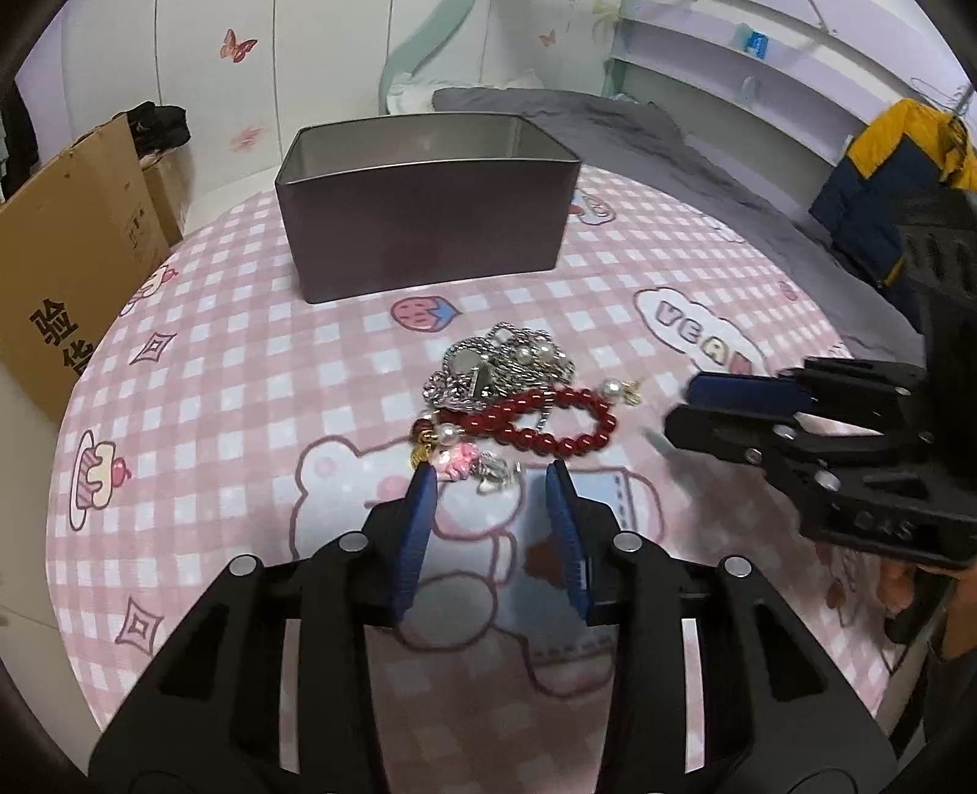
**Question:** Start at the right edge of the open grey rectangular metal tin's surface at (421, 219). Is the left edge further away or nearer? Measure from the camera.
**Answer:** nearer

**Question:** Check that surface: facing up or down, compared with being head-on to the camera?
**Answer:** down

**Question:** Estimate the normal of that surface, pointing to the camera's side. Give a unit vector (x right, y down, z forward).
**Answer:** (0.30, 0.81, -0.51)

